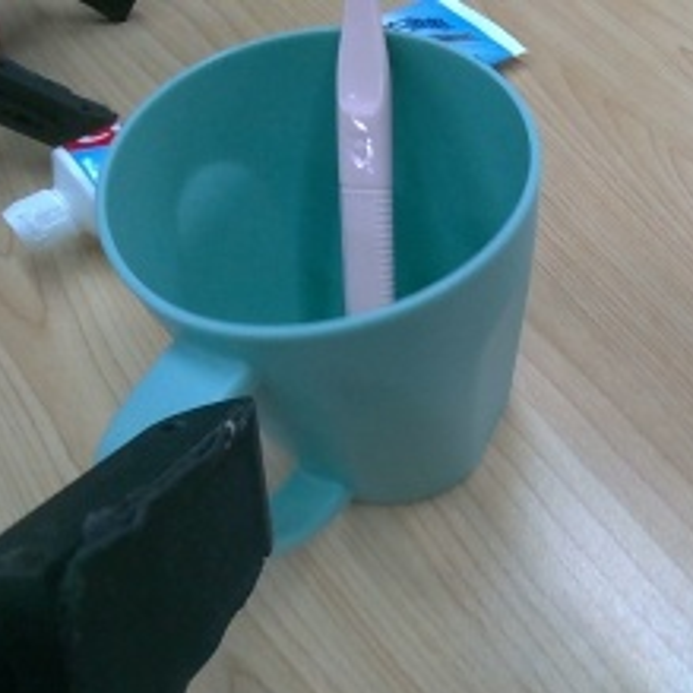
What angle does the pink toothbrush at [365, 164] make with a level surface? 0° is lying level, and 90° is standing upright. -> 48 deg.
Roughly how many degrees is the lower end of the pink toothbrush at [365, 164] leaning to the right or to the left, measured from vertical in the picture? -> 2 deg right.
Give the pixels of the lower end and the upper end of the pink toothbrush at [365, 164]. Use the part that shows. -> [370, 311] and [361, 0]
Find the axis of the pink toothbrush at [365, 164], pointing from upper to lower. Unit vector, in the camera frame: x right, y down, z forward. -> [0.03, 0.97, 0.24]
